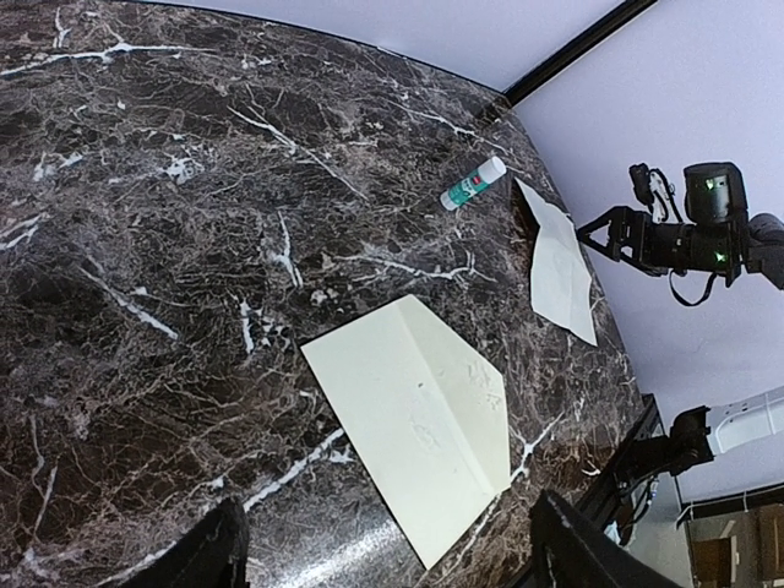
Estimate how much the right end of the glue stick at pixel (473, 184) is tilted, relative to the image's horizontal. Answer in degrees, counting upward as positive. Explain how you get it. Ends: right (503, 163); left (443, 205)
Result: 35
